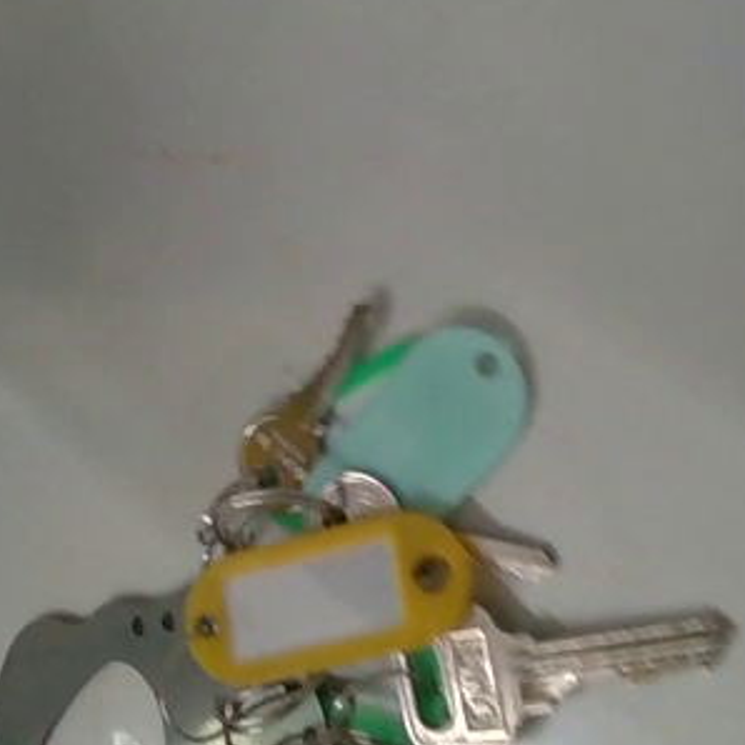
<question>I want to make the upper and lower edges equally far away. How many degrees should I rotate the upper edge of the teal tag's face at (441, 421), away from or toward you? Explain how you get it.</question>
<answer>Normal (right, down, forward): [-0.58, 0.01, -0.81]
Result: Turn it away from me by 3 degrees.</answer>
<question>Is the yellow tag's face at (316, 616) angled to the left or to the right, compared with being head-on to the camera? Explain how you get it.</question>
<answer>Normal (right, down, forward): [-0.32, -0.17, -0.93]
Result: To the left.</answer>
